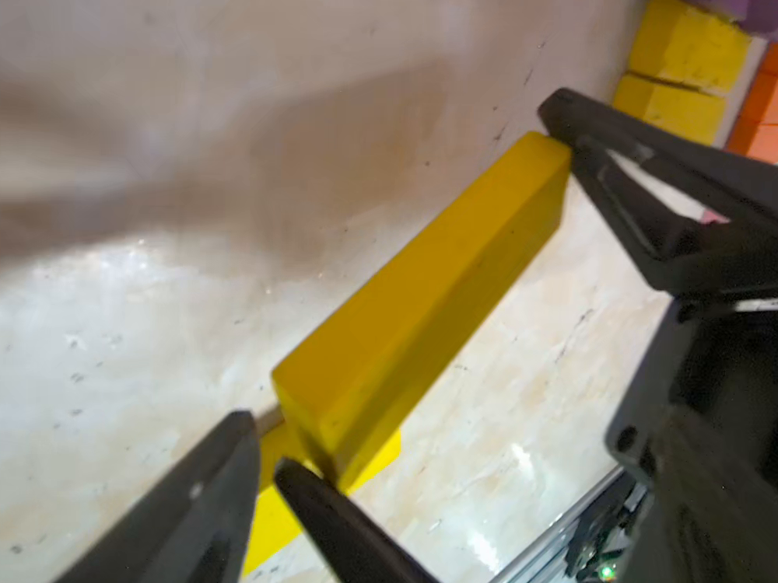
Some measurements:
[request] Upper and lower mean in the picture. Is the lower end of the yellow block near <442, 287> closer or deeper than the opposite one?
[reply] Closer
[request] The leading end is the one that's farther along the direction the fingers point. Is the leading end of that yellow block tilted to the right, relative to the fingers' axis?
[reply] Yes
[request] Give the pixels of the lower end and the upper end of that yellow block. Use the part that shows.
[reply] <300, 449> and <566, 146>
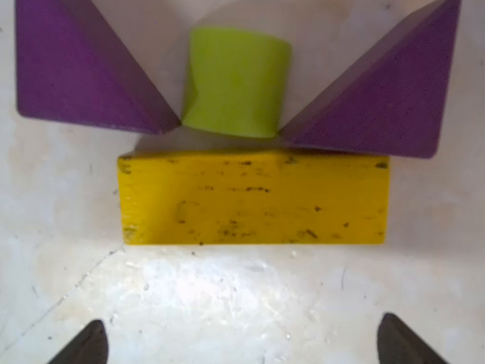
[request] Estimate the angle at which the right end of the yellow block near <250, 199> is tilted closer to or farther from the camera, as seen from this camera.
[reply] 0°
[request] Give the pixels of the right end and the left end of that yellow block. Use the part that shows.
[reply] <389, 201> and <116, 198>
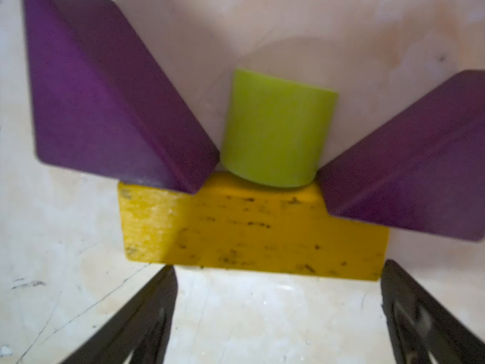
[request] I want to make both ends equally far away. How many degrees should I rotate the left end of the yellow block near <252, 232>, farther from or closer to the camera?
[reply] Turn it 2° closer to the camera
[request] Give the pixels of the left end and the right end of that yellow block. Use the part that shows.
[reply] <109, 214> and <389, 249>
